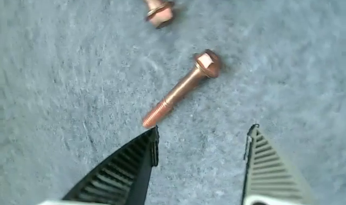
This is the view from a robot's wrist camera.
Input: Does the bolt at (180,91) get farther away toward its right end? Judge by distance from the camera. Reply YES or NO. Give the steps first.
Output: Ends: right (217,54); left (144,127)
Axis, left to right (right, down, forward): (0.61, -0.60, -0.51)
Result: NO
